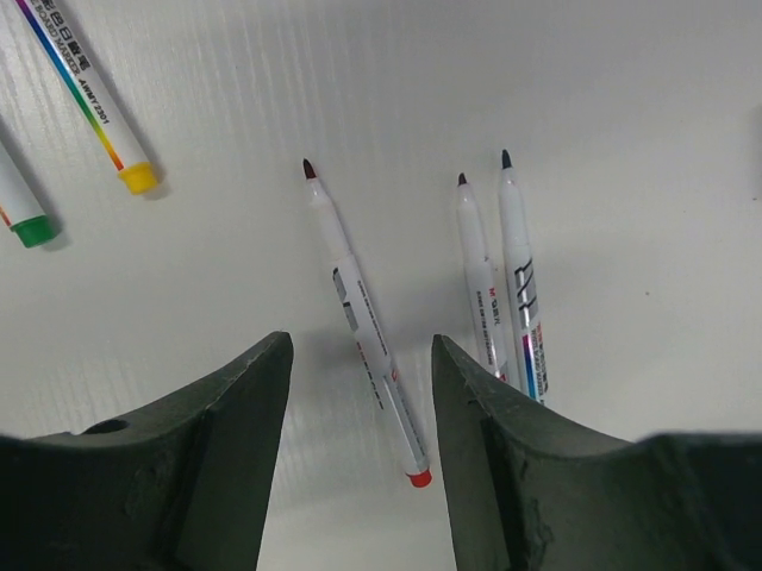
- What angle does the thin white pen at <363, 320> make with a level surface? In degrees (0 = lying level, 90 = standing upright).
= 2 degrees
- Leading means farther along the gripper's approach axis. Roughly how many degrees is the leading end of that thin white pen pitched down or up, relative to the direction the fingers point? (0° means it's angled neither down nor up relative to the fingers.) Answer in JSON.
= {"direction": "up", "degrees": 54}
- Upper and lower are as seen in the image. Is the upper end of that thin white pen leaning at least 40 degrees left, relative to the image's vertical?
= no
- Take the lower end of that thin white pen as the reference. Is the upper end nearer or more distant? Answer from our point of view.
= nearer
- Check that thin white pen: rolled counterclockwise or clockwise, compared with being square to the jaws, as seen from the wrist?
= counterclockwise
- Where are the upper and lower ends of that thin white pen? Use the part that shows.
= <307, 159> and <421, 487>
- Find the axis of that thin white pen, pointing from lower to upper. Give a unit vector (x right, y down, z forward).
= [-0.31, -0.93, -0.21]
